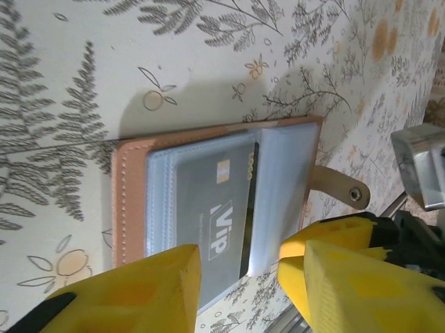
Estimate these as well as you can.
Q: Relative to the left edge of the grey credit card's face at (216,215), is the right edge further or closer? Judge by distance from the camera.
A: further
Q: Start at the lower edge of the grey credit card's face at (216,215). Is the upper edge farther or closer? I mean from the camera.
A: closer
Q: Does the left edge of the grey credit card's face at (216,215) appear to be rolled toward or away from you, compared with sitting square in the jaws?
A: toward me
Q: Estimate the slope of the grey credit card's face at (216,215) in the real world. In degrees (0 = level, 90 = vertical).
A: 1 deg
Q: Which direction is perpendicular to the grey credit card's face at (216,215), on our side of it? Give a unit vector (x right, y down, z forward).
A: x=0.71, y=0.29, z=-0.65
